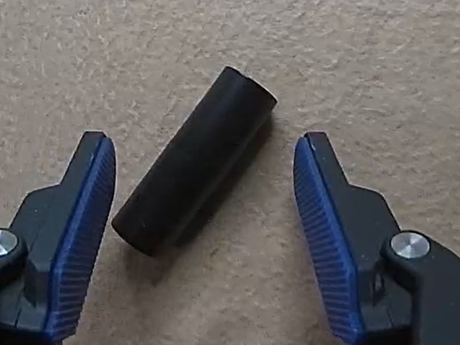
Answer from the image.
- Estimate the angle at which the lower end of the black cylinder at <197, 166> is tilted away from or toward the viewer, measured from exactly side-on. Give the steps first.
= Ends: lower <136, 249>; upper <256, 82>
Axis, upper to lower (right, down, forward): x=-0.57, y=0.82, z=0.05
Result: 5° away from the viewer
